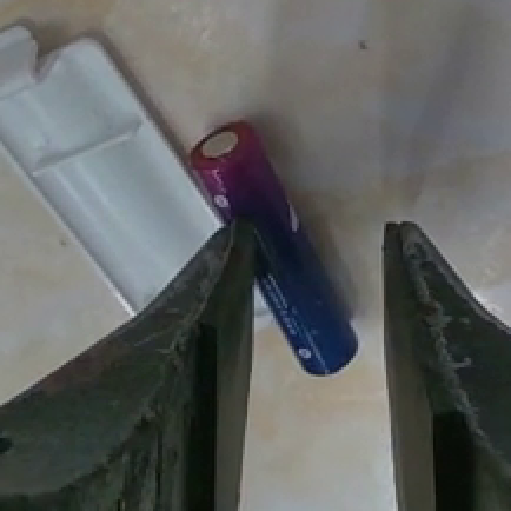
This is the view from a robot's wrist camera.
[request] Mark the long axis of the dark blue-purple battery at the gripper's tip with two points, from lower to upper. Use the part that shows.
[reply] (x=339, y=369) and (x=220, y=128)
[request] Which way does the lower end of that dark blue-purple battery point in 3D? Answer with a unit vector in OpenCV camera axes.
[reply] x=0.39, y=0.76, z=0.51
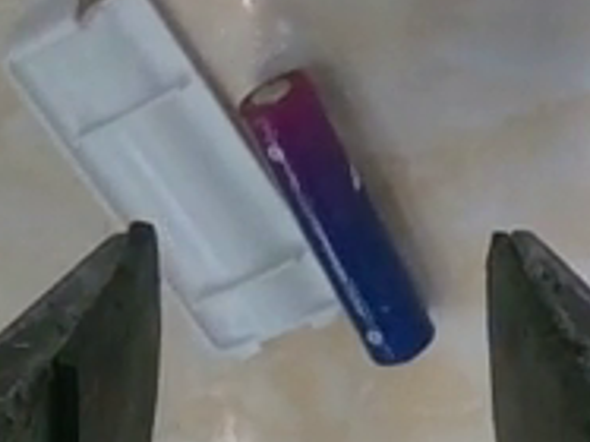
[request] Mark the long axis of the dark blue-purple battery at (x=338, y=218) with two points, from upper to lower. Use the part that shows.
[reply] (x=265, y=83) and (x=414, y=356)
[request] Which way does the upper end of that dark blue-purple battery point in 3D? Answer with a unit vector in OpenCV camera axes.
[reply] x=-0.46, y=-0.83, z=-0.32
